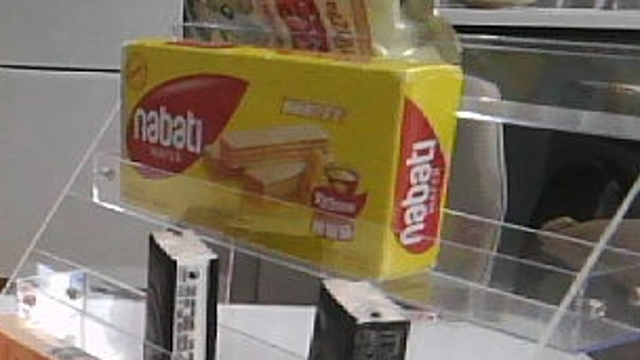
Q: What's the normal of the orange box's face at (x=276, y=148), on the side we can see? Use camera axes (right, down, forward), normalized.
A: [-0.69, 0.11, -0.72]
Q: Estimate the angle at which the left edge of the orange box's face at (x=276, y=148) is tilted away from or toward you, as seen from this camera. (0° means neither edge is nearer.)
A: Away by 46°.
